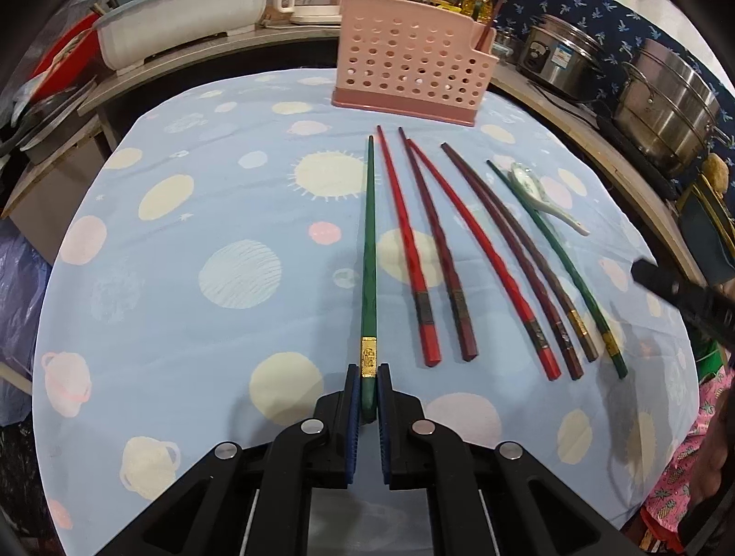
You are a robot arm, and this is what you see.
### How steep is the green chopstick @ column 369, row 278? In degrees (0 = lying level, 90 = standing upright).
2°.

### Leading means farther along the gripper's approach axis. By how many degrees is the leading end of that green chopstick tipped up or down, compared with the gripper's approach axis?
Up by 43°.

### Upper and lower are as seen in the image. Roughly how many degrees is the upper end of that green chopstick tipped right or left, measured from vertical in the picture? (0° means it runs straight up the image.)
Right by 1°.

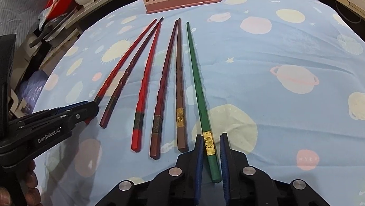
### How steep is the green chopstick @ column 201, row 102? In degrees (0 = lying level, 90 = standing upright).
1°.

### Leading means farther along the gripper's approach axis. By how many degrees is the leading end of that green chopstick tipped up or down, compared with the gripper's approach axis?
Up by 36°.

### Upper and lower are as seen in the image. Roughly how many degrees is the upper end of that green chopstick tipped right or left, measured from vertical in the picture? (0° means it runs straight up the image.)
Left by 11°.

